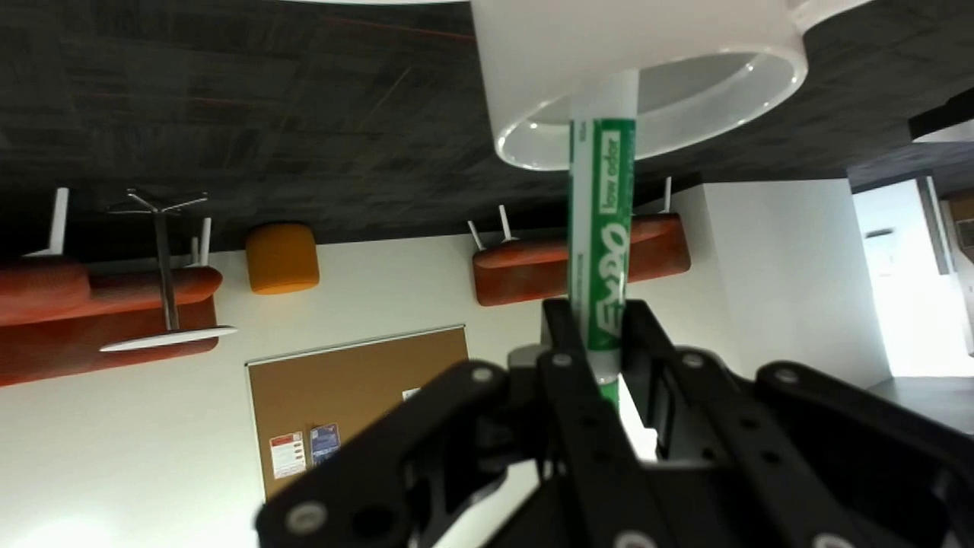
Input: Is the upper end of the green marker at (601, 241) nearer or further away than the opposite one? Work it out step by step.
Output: Ends: upper (604, 72); lower (599, 404)
Axis, lower to upper (right, down, forward): x=-0.05, y=-0.95, z=-0.32
Result: Nearer
